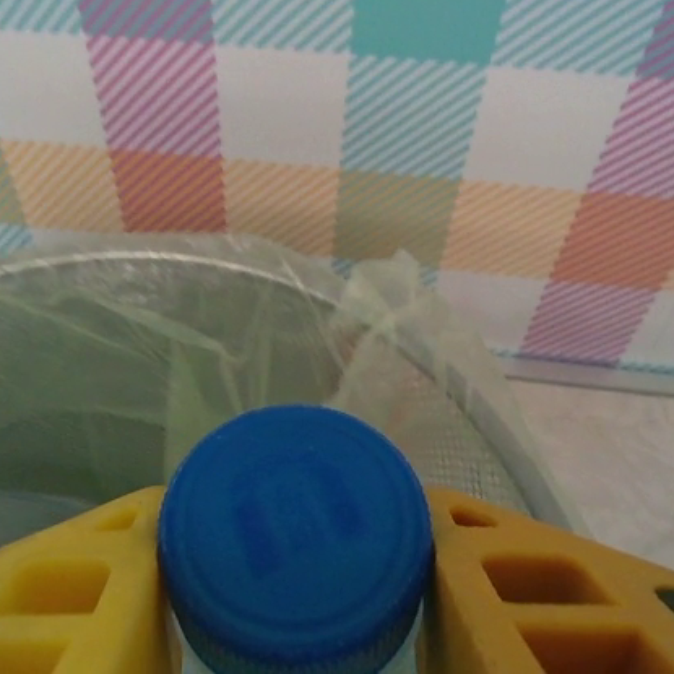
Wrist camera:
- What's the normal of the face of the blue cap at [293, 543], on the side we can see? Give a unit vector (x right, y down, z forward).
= [0.05, -0.62, -0.79]
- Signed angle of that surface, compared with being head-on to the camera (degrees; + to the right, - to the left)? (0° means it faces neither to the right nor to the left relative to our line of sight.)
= 0
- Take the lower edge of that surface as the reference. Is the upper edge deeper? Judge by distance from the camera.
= yes
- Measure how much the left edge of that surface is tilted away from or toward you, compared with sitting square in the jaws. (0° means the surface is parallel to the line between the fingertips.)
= 0 degrees
